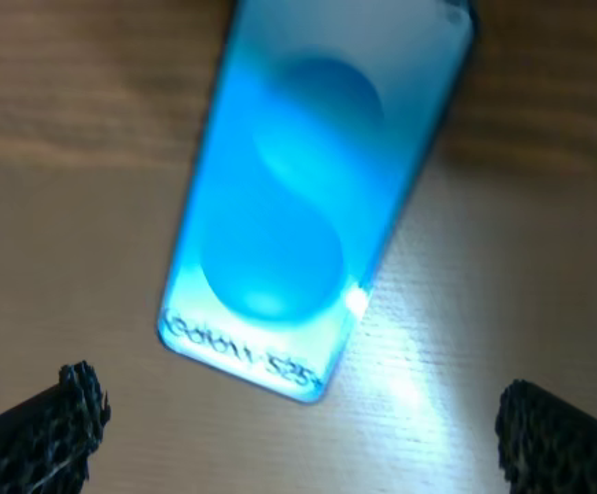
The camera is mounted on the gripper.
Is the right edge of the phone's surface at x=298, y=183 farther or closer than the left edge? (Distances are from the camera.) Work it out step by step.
Normal (right, down, forward): (-0.17, 0.30, -0.94)
Result: closer
